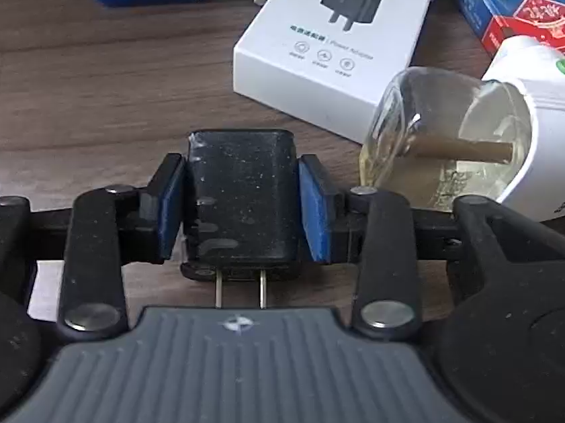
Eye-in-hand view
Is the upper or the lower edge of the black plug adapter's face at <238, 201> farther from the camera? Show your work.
Normal (right, down, forward): (0.04, -0.38, -0.92)
Result: the upper edge

